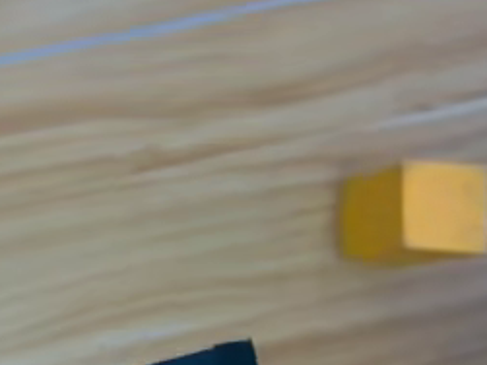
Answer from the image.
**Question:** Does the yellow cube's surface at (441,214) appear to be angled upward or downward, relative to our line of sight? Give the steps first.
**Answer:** Normal (right, down, forward): x=0.52, y=-0.24, z=-0.82
Result: up

